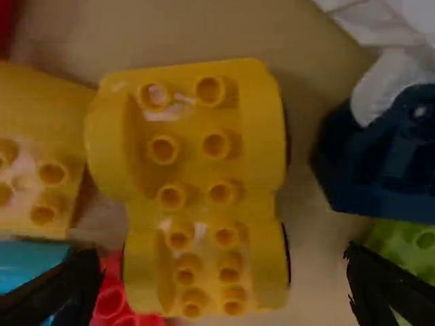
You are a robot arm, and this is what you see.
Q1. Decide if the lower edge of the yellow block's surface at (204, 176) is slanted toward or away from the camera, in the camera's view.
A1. away

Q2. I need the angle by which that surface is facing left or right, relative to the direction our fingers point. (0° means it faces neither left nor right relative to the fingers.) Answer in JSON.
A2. {"direction": "left", "degrees": 1}

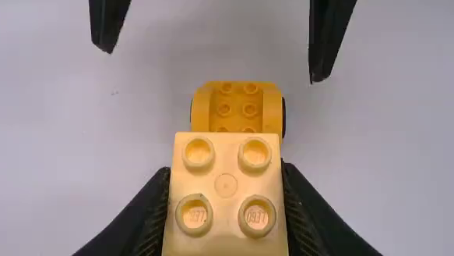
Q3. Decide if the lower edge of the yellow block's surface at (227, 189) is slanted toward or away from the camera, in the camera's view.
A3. toward

